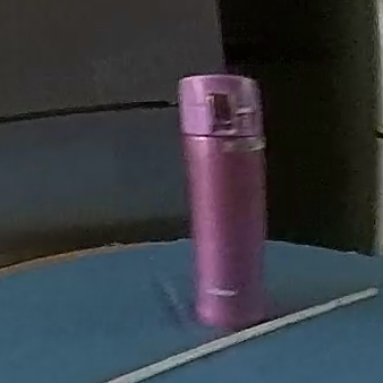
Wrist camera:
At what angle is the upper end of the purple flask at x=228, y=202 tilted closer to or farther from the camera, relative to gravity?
3° closer
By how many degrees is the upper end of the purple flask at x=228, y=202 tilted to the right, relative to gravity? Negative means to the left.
0
